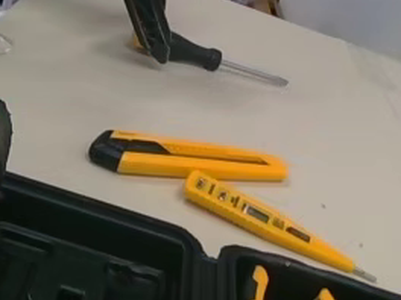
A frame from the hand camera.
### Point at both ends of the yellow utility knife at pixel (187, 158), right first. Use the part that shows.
(286, 168) and (89, 149)

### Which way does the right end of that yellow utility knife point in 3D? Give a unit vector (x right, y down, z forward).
[0.86, 0.09, 0.50]

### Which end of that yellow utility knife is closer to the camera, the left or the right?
the left end

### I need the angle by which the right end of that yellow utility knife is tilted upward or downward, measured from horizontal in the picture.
5° downward

